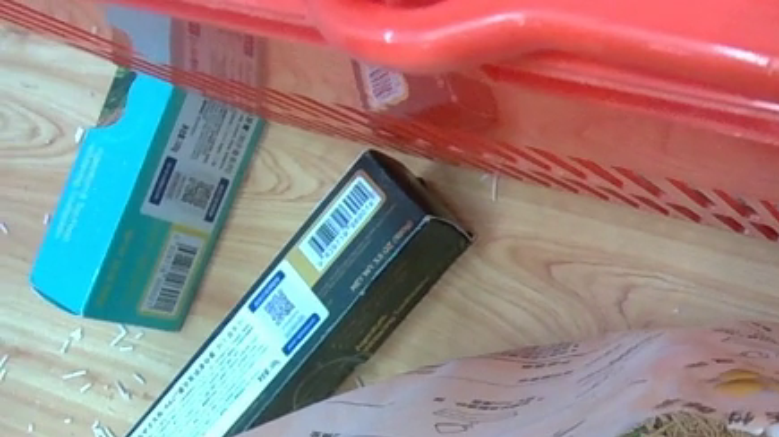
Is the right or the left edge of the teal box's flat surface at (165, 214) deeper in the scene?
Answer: right
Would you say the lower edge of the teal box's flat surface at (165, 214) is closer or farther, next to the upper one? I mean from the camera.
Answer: farther
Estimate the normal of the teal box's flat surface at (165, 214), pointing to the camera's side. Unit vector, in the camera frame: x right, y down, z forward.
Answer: (0.65, 0.30, -0.70)
